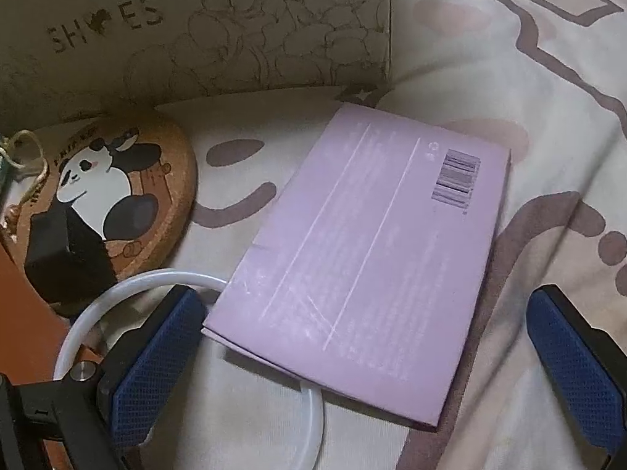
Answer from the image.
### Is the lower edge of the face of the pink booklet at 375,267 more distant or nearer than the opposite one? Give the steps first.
Normal (right, down, forward): (-0.10, -0.51, -0.85)
Result: nearer

